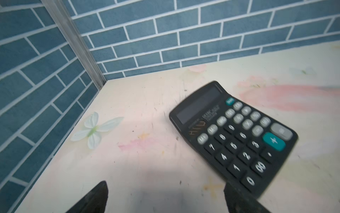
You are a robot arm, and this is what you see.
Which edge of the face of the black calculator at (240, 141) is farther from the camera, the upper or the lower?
the upper edge
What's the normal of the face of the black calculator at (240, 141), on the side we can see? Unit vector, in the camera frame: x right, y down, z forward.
[-0.05, -0.70, -0.71]
